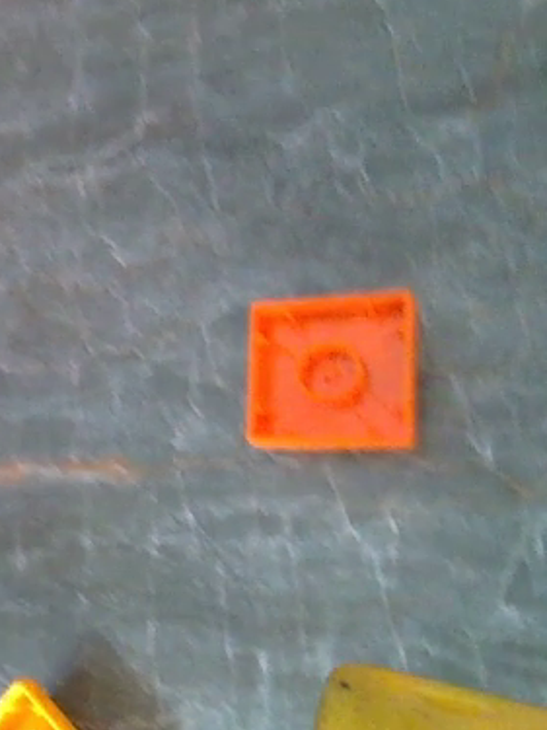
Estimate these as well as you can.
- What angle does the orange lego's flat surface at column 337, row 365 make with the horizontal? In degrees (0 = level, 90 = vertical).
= 2°
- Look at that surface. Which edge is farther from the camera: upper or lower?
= Upper
